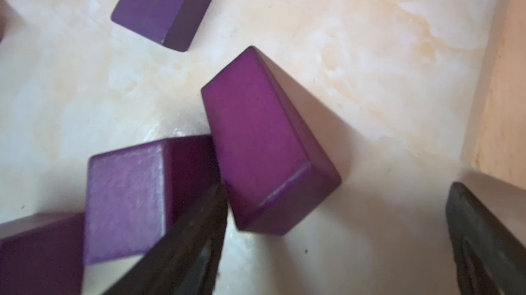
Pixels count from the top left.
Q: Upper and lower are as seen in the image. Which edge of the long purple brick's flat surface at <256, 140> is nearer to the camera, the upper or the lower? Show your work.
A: Normal (right, down, forward): (-0.56, -0.18, -0.81)
Result: lower
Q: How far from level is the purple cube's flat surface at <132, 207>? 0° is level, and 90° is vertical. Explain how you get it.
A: Normal (right, down, forward): (-0.38, 0.07, -0.92)
Up: (-0.38, 0.06, -0.92)
Result: 1 degree
